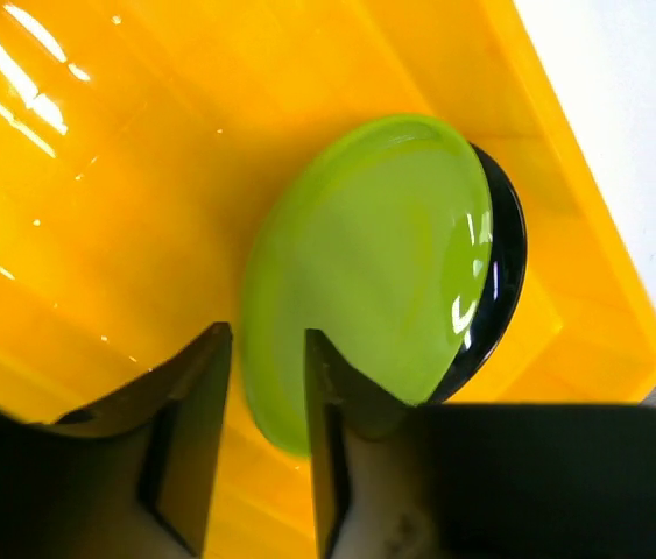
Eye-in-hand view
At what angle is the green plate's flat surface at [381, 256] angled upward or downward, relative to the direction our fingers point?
Upward by 37 degrees

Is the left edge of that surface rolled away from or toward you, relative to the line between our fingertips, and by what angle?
Toward me by 16 degrees

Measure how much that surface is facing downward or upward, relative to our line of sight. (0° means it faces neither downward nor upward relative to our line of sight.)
Downward by 11 degrees

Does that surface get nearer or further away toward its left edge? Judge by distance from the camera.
Nearer

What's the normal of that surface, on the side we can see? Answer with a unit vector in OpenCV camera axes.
(0.36, 0.22, -0.91)

